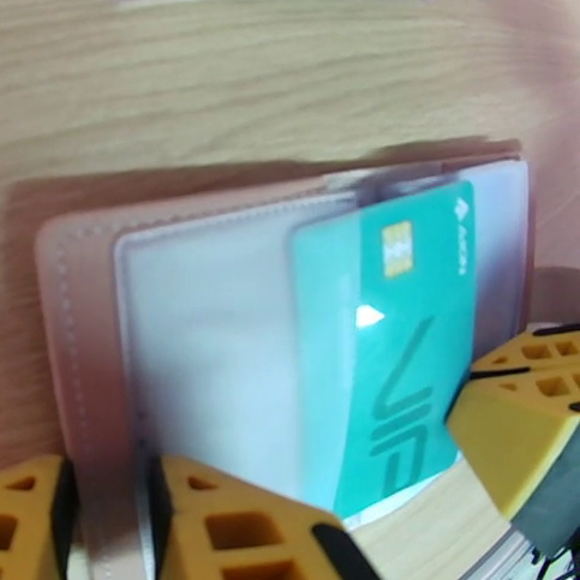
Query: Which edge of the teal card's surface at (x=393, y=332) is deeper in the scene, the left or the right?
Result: The right edge
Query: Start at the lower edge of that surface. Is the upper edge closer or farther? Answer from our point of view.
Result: Closer
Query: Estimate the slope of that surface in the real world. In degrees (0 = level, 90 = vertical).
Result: 8 degrees
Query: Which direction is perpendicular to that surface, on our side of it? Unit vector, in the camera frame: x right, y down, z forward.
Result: (0.45, 0.26, -0.85)
